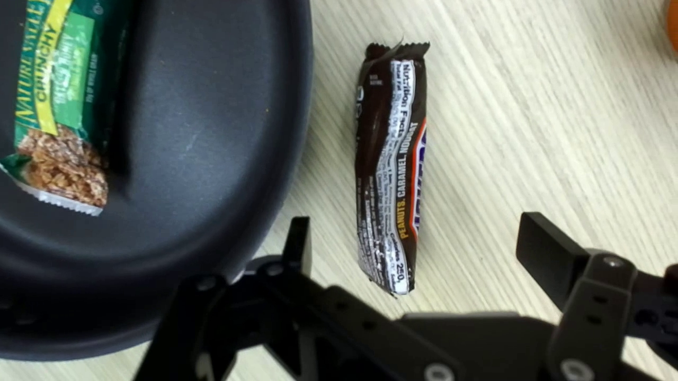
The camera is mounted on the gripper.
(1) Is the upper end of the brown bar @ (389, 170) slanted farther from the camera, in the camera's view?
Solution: no
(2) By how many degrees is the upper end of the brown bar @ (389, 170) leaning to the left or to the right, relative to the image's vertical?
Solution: to the right by 2°
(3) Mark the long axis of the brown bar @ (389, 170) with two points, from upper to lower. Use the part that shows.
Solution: (393, 43) and (386, 295)
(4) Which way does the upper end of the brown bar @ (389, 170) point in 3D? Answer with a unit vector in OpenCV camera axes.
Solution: x=0.00, y=-0.98, z=-0.21
